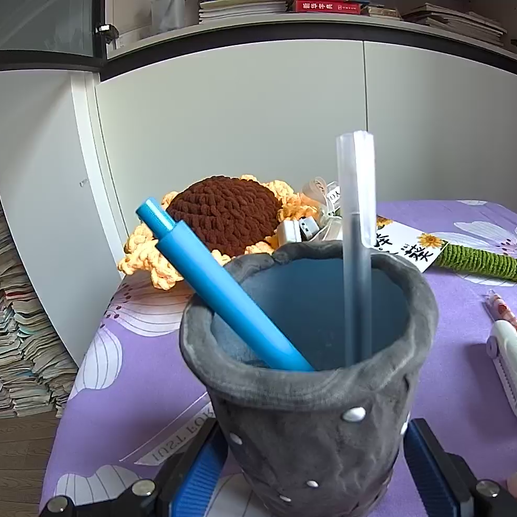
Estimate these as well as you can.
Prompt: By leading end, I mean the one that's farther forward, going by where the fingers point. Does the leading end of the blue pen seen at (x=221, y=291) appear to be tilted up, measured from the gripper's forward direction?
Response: no

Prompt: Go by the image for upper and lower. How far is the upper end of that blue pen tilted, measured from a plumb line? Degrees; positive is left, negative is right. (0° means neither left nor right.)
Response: 27

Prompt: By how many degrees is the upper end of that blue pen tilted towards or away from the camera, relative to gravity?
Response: 12° away

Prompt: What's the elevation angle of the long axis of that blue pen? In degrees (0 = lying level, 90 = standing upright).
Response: 61°

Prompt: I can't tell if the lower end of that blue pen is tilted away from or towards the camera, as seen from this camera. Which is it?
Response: away

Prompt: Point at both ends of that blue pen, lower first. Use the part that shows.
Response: (x=303, y=378) and (x=143, y=202)

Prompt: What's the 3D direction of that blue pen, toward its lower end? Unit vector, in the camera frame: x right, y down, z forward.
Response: x=0.61, y=0.75, z=0.26

